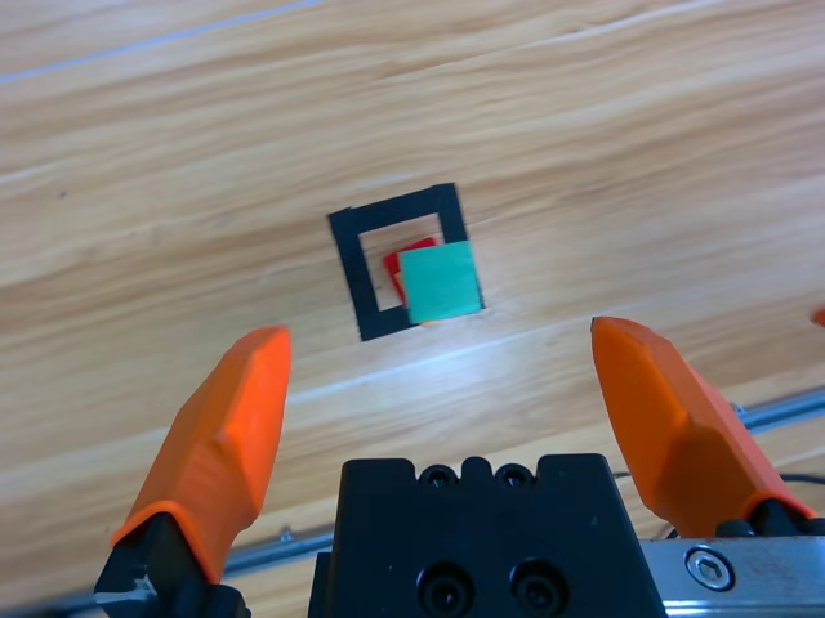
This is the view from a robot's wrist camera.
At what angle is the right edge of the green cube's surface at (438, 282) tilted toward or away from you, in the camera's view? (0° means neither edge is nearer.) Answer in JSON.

{"direction": "toward", "degrees": 2}

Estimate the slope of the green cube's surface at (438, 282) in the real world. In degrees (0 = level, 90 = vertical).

10°

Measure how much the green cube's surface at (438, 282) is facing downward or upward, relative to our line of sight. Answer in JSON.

{"direction": "down", "degrees": 9}

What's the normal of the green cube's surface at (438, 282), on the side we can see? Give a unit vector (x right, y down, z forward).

(-0.08, 0.21, -0.97)

